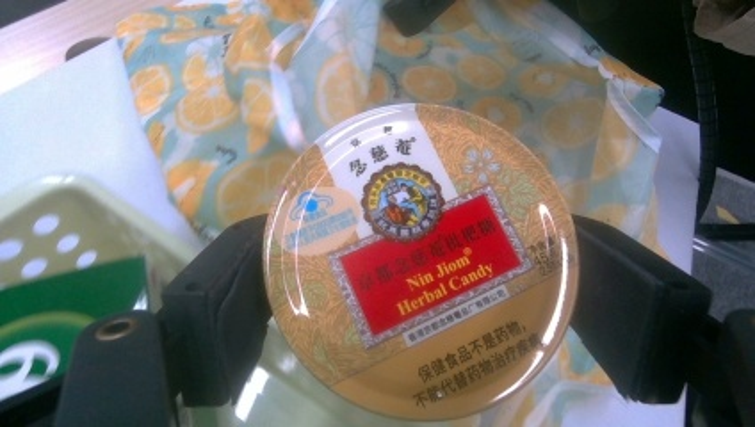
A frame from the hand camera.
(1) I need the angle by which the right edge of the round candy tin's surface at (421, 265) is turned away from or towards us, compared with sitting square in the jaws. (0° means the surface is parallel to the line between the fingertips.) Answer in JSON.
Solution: {"direction": "away", "degrees": 2}
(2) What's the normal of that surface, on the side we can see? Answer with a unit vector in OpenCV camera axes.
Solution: (0.04, -0.19, -0.98)
